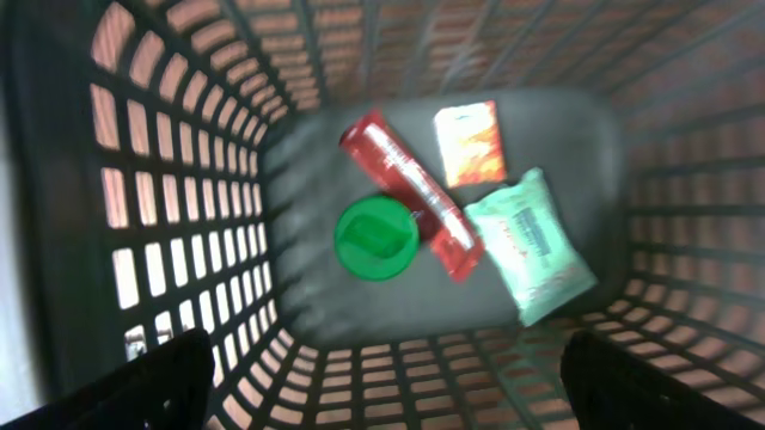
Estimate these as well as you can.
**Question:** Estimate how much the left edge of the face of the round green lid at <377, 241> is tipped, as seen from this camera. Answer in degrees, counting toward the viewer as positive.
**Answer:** 5

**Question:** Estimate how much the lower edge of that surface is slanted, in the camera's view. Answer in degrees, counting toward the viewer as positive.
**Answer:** -6

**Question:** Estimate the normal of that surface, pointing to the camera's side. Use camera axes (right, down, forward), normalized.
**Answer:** [0.10, 0.03, -0.99]

